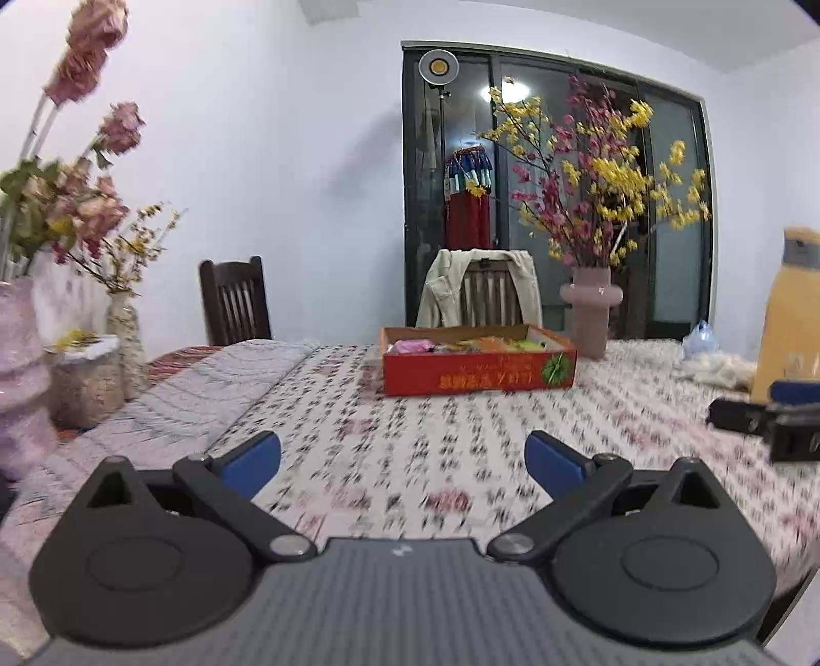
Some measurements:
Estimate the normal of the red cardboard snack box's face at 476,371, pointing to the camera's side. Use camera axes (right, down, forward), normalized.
x=0.07, y=0.24, z=-0.97

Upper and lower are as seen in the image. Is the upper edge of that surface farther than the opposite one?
nope

